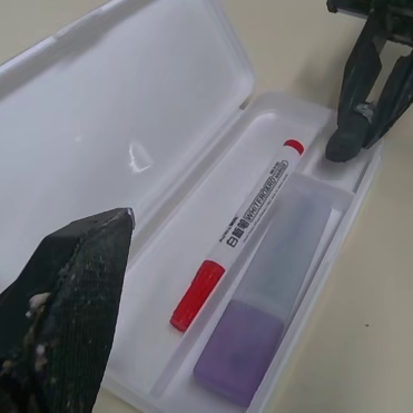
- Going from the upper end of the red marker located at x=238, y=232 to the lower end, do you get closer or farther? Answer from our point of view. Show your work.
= Ends: lower x=175, y=327; upper x=298, y=141
Axis, upper to lower (right, down, forward): [-0.51, 0.66, -0.55]
Result: Closer
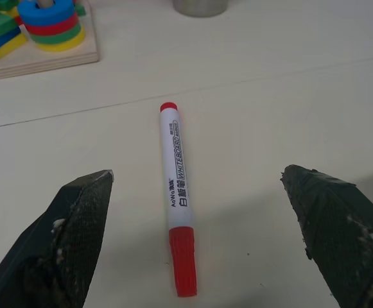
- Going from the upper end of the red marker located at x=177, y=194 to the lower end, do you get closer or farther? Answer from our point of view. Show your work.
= Ends: lower x=186, y=296; upper x=168, y=102
Axis, upper to lower (right, down, forward): [0.10, 0.80, -0.59]
Result: Closer
